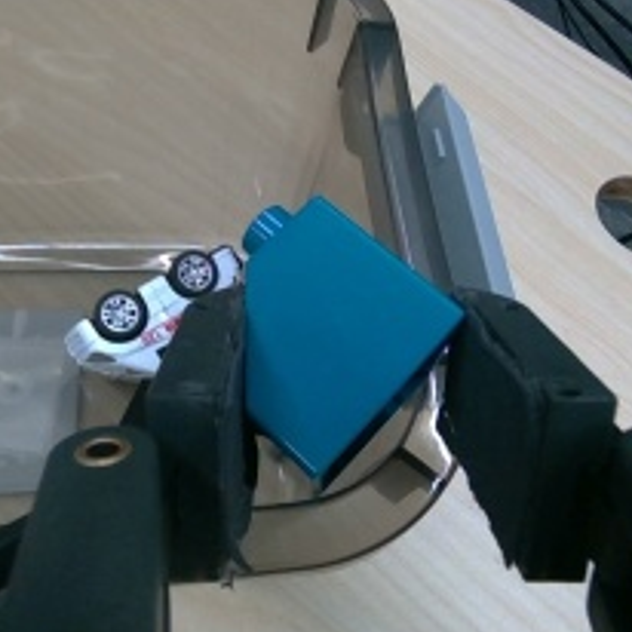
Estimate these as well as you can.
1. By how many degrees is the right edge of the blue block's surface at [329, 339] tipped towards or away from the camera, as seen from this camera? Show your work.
Normal (right, down, forward): x=-0.07, y=-0.28, z=-0.96
Result: Towards by 3°.
